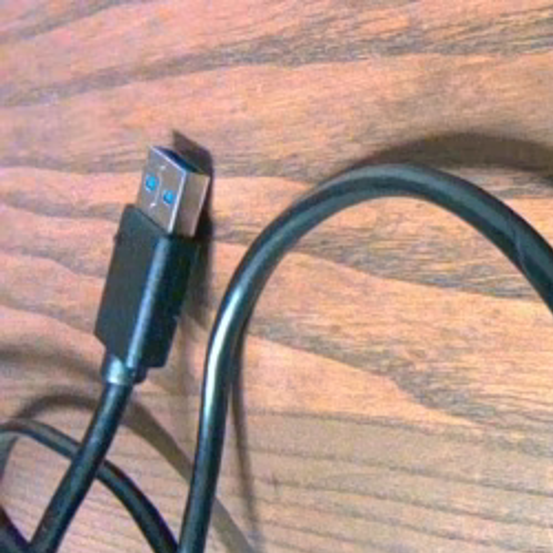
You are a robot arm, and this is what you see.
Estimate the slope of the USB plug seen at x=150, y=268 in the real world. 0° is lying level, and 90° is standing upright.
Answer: 7°
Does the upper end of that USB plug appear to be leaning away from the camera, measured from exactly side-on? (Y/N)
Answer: N
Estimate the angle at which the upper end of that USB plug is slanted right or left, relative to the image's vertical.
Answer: right by 14°
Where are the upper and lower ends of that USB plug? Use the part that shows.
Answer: x=178, y=154 and x=122, y=382
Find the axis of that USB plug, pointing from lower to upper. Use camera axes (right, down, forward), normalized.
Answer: (0.27, -0.84, -0.47)
